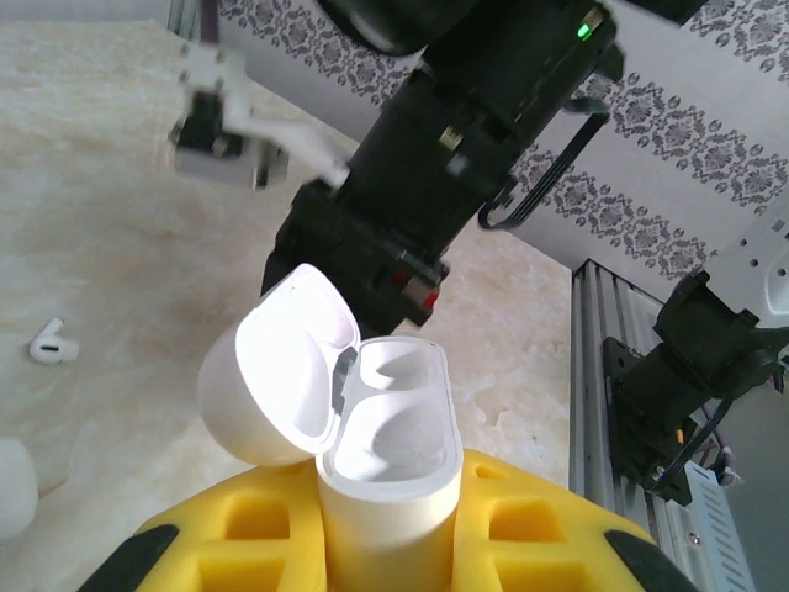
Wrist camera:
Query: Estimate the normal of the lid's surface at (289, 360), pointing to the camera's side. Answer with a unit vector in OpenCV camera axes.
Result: (0.84, -0.51, -0.19)
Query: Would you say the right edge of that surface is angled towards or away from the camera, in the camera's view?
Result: away from the camera
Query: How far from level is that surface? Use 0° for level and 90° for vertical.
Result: 35 degrees
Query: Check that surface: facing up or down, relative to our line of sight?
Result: up
